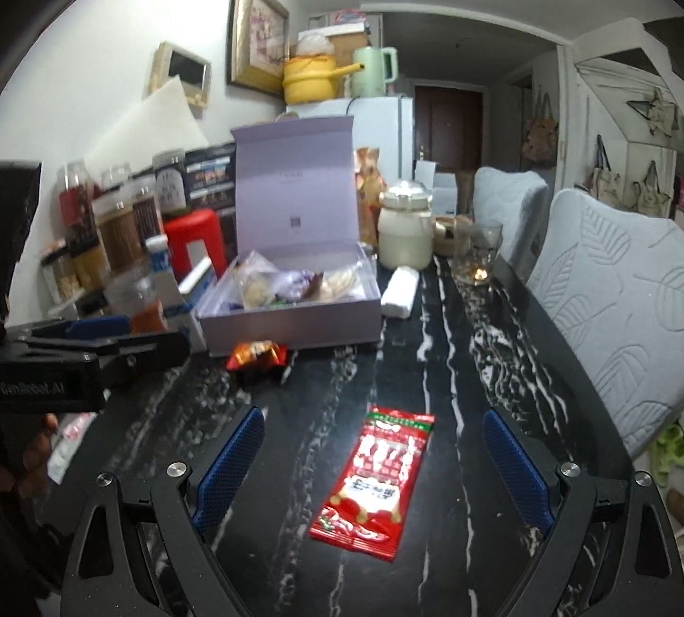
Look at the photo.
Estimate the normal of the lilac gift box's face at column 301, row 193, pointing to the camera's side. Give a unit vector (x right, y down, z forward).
x=0.05, y=0.14, z=-0.99
